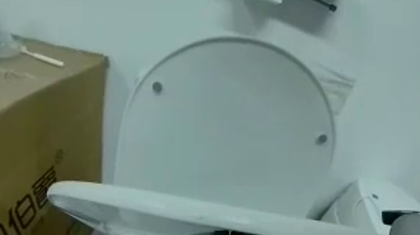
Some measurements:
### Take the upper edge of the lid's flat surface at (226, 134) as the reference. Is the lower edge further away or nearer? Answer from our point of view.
further away

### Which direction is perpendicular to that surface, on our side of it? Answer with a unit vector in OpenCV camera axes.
[-0.06, 0.28, -0.96]

